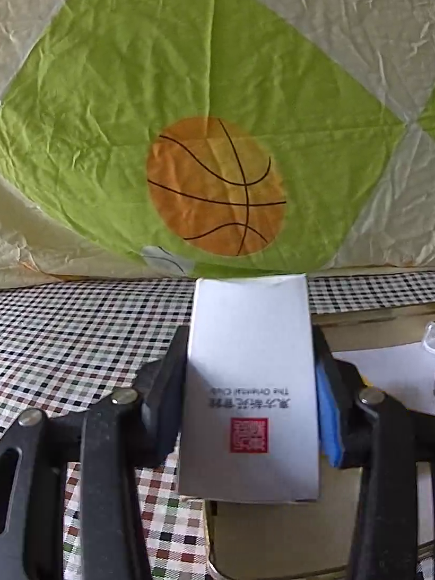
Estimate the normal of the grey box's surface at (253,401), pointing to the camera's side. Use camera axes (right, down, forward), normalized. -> (-0.08, -0.53, -0.84)
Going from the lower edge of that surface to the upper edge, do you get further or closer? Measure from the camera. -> Further
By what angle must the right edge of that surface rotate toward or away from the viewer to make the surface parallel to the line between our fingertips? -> Turn it away from the viewer by 1°
